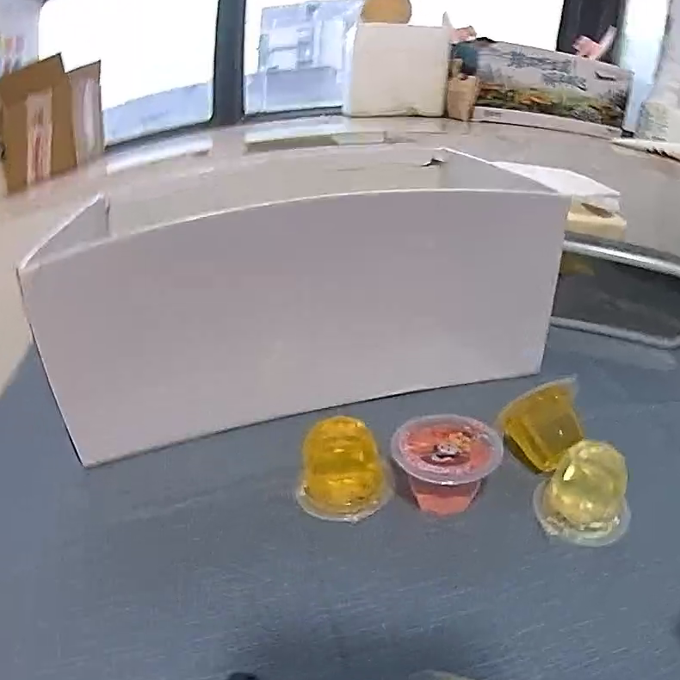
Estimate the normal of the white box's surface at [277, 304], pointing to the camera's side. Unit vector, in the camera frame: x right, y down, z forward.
[0.21, 0.44, -0.87]
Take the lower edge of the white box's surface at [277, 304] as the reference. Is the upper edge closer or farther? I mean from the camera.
closer
